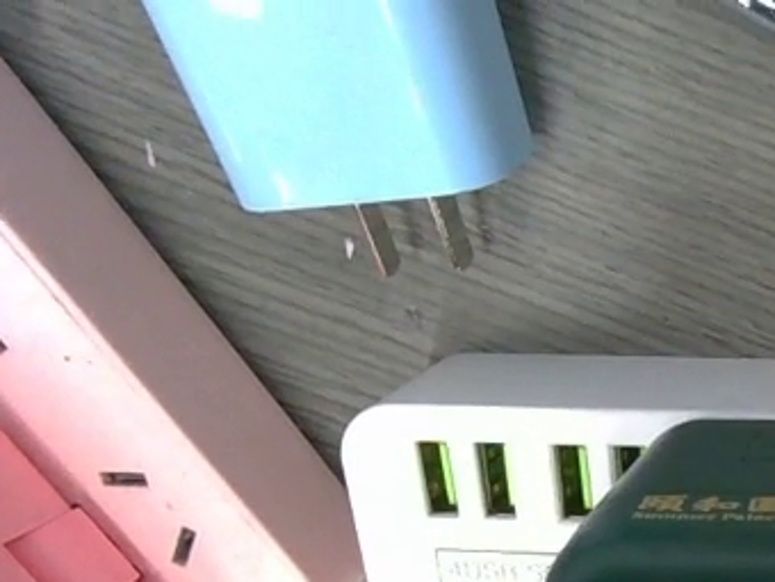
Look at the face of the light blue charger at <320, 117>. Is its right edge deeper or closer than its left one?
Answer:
closer
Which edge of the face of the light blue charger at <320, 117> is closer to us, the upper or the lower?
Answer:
upper
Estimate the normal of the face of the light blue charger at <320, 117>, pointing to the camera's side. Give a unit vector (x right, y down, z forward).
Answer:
x=-0.40, y=0.41, z=-0.82
